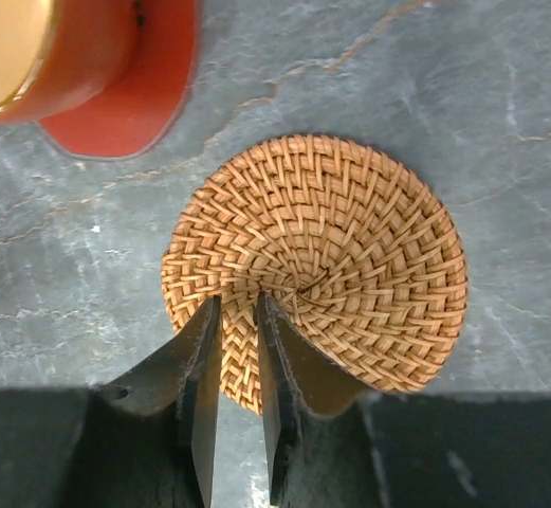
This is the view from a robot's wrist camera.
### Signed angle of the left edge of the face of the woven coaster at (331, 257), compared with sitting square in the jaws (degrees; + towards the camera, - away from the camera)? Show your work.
Normal (right, down, forward): x=-0.24, y=0.14, z=-0.96
Line between the fingertips: x=1.00, y=0.00, z=0.07
Result: -17

